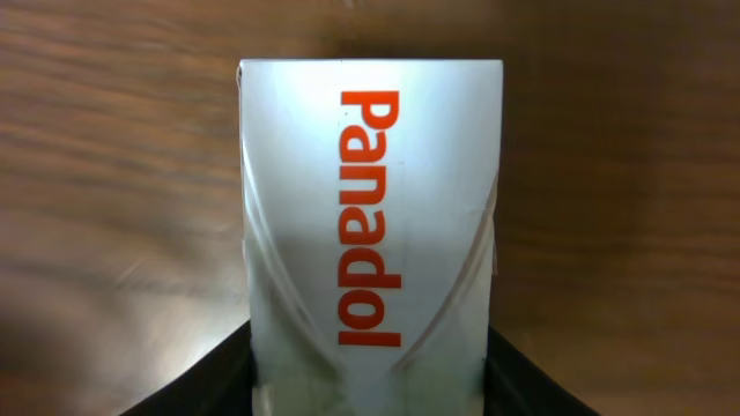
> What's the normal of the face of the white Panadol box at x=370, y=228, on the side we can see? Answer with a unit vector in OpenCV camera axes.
x=-0.06, y=0.09, z=-0.99
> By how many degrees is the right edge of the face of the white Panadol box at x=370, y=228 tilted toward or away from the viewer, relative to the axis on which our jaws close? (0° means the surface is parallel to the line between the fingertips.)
toward by 4°
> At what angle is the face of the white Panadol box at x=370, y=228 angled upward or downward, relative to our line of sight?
down by 8°
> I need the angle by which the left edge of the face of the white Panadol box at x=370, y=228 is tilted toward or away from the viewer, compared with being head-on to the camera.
away by 3°
